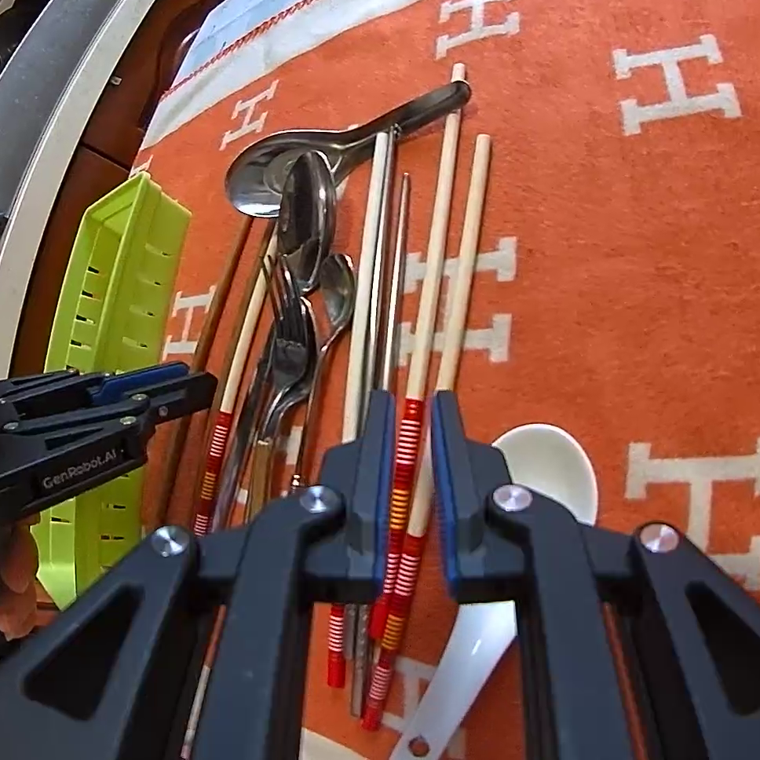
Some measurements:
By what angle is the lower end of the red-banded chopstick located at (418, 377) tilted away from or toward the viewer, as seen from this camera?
Toward the viewer by 9 degrees.

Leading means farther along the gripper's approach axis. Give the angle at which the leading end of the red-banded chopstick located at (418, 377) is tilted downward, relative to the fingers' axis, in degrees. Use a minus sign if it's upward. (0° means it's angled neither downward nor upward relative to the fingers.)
-57

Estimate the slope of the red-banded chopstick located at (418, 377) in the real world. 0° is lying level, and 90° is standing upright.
0 degrees.

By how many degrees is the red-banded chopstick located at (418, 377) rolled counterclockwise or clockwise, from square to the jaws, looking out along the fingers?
Clockwise by 9 degrees.

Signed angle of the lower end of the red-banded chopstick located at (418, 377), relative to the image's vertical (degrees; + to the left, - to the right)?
8

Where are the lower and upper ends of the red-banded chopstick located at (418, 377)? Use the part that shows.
(379, 640) and (452, 111)

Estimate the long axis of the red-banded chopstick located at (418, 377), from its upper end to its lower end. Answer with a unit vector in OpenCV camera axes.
[-0.15, 0.98, -0.09]

